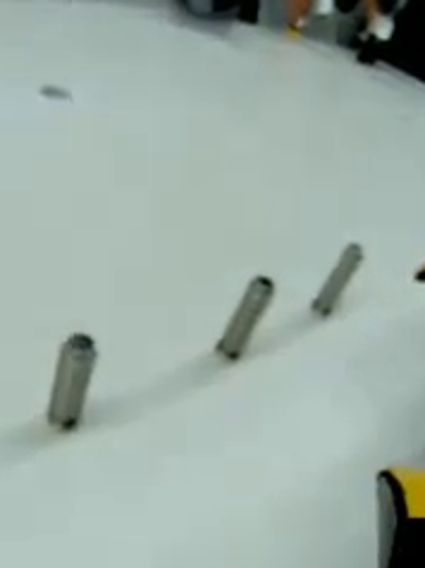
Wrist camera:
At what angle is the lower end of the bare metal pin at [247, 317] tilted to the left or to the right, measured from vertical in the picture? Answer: 27° to the left
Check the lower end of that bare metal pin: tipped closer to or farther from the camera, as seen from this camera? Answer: farther from the camera
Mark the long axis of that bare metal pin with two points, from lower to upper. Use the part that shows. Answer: [226, 357] and [267, 278]
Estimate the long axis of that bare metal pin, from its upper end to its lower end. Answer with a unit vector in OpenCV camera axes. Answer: [-0.32, 0.74, 0.59]
